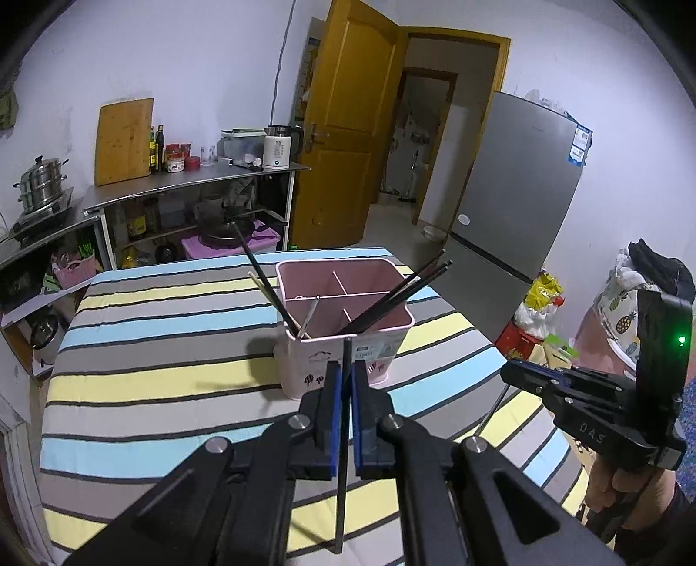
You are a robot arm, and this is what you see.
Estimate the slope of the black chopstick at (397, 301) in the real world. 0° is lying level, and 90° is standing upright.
56 degrees
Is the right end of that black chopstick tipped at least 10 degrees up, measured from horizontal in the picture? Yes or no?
yes
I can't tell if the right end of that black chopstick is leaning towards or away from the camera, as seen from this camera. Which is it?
towards
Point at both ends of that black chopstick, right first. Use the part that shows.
(452, 262) and (340, 339)
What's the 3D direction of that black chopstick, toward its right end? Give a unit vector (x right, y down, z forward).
[0.70, -0.56, -0.44]
